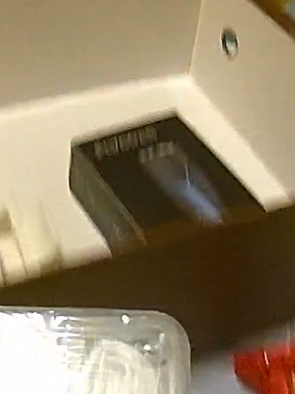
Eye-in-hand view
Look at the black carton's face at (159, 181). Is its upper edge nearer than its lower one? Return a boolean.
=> false
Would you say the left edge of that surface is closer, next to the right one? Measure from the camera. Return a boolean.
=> true
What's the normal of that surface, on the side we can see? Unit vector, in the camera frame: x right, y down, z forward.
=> [0.11, -0.71, -0.70]
